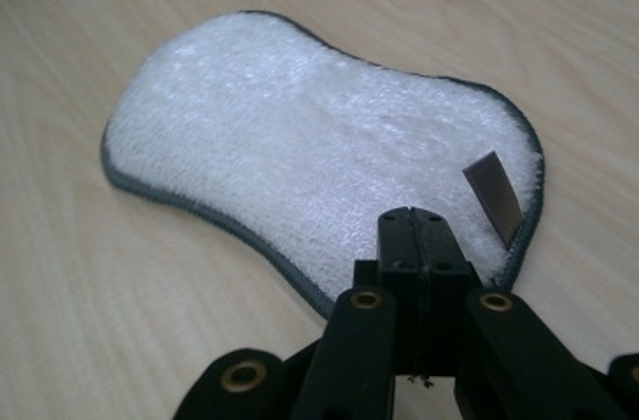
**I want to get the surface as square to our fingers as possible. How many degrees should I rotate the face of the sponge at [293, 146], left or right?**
Turn it 7 deg right

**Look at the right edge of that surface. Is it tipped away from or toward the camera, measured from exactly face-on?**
Toward

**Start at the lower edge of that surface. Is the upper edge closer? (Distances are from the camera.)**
No

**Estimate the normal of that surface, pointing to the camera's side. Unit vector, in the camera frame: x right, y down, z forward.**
(-0.20, -0.37, -0.91)

